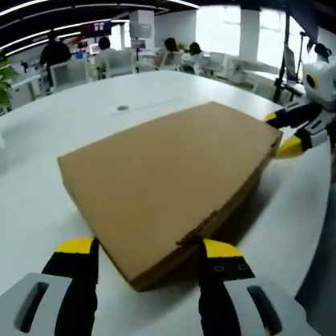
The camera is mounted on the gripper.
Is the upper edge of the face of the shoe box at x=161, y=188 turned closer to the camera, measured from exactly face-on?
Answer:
No.
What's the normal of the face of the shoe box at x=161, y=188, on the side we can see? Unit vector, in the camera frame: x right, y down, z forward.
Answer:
(0.04, -0.76, -0.65)
